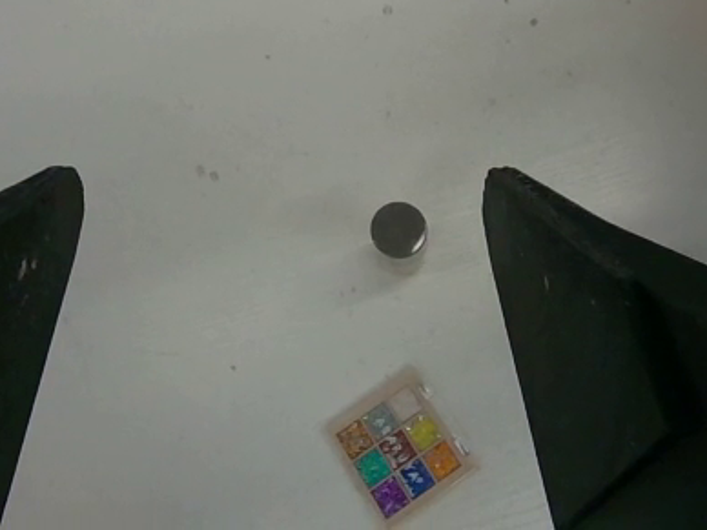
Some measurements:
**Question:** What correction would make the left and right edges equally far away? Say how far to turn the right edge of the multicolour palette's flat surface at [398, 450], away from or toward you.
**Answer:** 0 degrees.

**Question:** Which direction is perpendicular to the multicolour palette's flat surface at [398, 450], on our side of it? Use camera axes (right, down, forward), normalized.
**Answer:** x=-0.06, y=-0.11, z=-0.99

